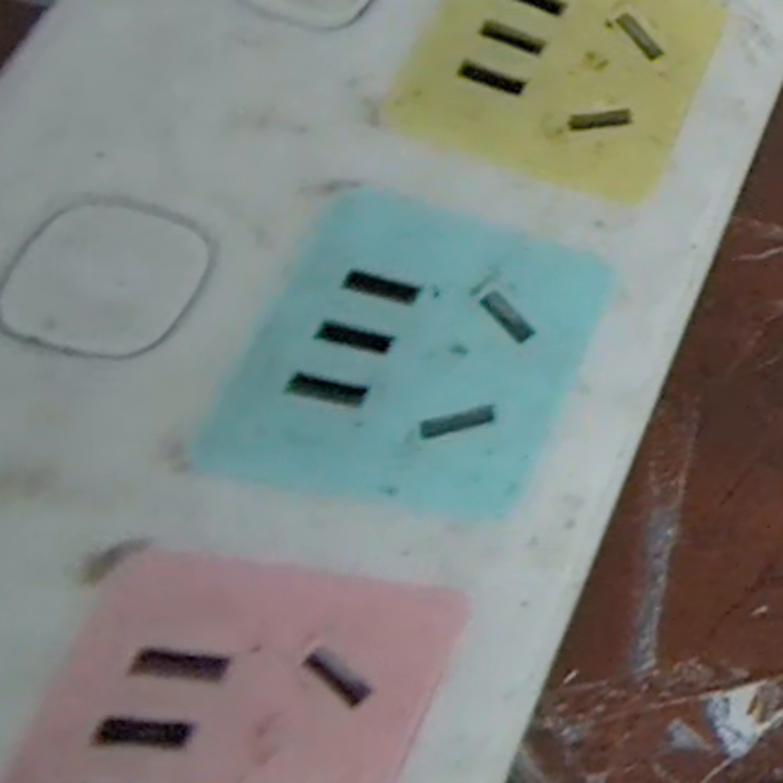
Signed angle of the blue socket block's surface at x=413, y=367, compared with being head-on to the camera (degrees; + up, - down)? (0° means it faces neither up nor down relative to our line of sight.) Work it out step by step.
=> Normal (right, down, forward): x=0.14, y=-0.11, z=-0.98
Result: 7
